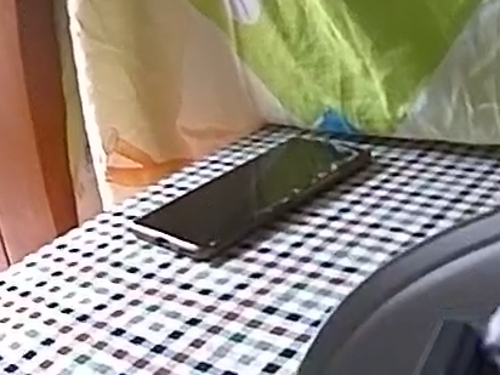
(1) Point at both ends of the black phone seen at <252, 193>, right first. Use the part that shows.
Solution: <361, 136> and <145, 252>
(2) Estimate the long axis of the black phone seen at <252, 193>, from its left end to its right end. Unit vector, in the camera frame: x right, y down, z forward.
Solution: x=0.74, y=-0.37, z=0.56
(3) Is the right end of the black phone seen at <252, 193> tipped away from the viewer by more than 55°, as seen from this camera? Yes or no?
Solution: No.
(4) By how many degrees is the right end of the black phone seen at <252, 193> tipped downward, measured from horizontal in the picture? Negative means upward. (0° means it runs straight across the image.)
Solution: -28
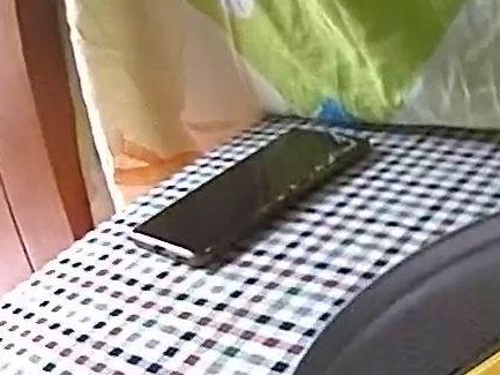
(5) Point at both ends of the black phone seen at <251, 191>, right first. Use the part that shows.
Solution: <360, 126> and <146, 260>
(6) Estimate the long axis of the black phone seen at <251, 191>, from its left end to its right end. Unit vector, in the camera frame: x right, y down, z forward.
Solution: x=0.74, y=-0.43, z=0.52
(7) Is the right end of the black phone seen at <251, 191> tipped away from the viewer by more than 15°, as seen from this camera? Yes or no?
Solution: Yes.
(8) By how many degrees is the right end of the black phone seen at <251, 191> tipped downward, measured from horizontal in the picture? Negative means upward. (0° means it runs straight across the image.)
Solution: -32
